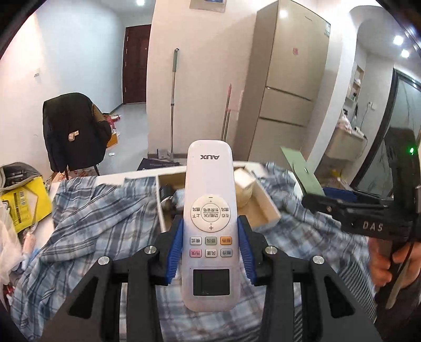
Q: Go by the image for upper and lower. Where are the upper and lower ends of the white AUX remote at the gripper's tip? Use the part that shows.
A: x=207, y=140 and x=211, y=311
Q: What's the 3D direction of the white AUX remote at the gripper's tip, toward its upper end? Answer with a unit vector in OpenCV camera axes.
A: [-0.02, -0.86, 0.52]
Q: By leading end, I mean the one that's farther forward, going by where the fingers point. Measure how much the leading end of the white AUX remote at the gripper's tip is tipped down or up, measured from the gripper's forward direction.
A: 46 degrees up.
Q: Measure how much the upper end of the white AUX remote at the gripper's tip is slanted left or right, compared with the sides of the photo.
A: 1 degree left.
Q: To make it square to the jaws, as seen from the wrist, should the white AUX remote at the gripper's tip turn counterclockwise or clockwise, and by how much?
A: Turn it 2 degrees clockwise.
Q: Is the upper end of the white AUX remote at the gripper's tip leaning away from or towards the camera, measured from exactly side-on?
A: Away from the camera.
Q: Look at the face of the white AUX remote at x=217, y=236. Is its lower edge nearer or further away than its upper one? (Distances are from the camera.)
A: Nearer.
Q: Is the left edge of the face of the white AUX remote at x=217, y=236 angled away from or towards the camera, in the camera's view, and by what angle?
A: 5 degrees towards the camera.
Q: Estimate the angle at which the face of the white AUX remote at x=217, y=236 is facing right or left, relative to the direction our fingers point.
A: 2 degrees right.
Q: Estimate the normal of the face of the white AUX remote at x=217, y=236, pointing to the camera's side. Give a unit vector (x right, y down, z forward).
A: [0.04, -0.52, -0.85]
